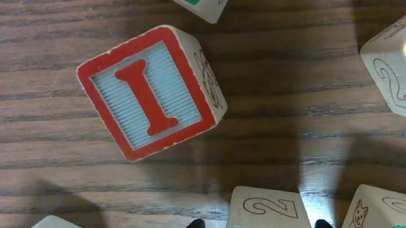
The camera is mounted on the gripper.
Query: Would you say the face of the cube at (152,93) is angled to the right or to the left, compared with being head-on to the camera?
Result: left
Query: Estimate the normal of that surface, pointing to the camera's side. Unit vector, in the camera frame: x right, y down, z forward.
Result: x=-0.19, y=0.18, z=-0.96
